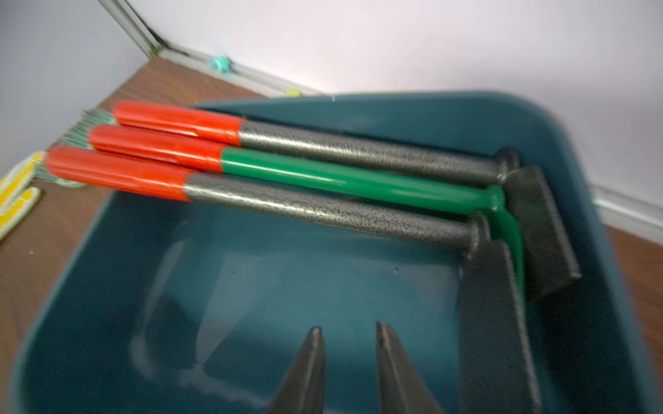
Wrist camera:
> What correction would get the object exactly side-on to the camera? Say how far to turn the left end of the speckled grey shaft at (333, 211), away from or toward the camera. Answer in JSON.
{"turn": "toward", "degrees": 5}
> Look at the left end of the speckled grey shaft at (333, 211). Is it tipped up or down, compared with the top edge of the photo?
Up.
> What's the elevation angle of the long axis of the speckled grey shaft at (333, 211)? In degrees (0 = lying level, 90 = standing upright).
14°.
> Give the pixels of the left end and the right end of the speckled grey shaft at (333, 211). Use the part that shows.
(185, 181) and (477, 240)
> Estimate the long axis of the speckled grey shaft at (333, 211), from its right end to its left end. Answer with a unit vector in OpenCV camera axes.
[-0.98, -0.19, 0.07]
